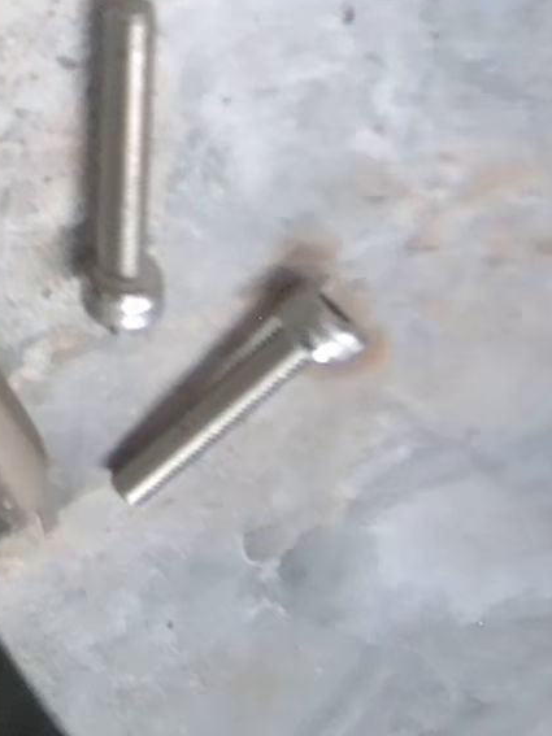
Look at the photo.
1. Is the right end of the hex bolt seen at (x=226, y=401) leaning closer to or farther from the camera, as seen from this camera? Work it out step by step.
Ends: right (x=336, y=304); left (x=120, y=495)
Axis, left to right (right, down, forward): (0.71, -0.67, -0.22)
Result: closer
